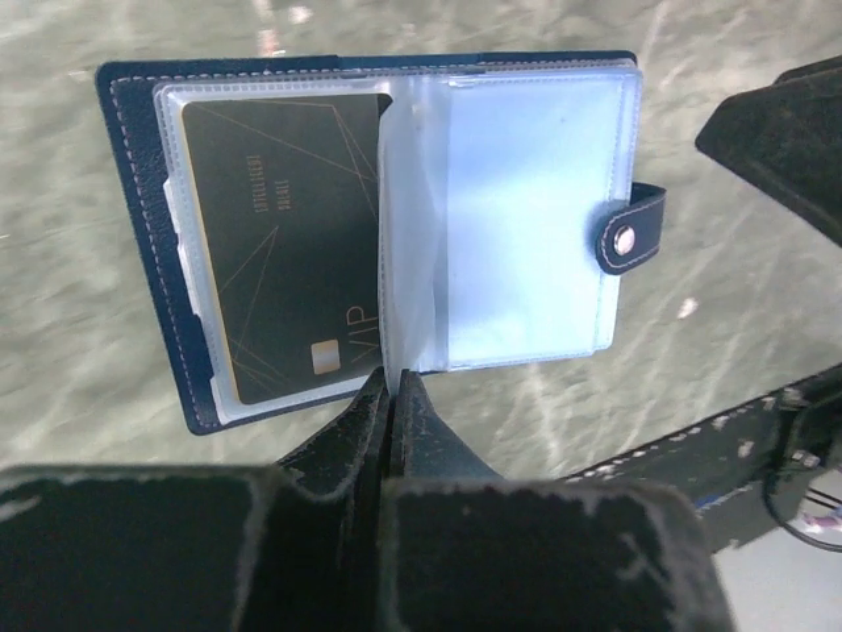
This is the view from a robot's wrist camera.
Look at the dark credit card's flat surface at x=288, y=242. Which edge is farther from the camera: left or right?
The right edge
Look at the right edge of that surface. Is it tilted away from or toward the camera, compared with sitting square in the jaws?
Away from the camera
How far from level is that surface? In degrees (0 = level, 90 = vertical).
1 degree
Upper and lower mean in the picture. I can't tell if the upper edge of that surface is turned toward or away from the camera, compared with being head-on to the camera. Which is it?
Toward the camera
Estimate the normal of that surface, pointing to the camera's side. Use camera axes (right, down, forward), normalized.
x=0.42, y=0.35, z=-0.84
